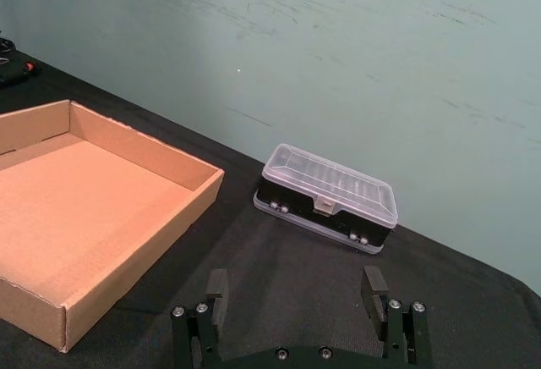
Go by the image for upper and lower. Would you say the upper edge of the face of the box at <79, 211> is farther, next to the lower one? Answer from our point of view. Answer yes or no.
yes
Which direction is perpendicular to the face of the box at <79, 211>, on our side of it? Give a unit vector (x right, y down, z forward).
[0.31, -0.81, -0.49]
